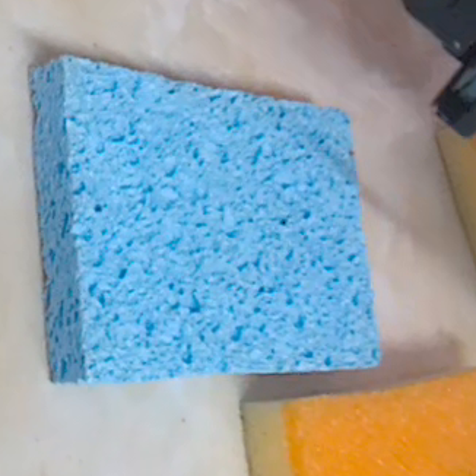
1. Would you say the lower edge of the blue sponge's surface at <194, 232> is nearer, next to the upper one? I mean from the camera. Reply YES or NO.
YES
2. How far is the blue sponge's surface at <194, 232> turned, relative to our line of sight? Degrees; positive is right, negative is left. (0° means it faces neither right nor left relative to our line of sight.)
48
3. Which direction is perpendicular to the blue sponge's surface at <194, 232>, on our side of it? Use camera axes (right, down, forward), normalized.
(0.76, -0.17, -0.63)
